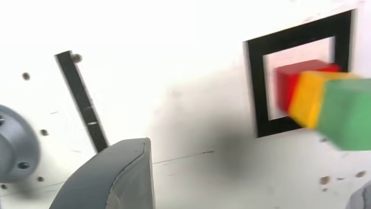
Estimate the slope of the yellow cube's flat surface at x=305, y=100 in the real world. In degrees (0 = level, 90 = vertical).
88 degrees
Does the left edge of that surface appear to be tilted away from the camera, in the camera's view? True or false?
True
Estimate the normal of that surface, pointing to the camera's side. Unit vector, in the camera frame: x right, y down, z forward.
(-1.00, 0.01, -0.08)
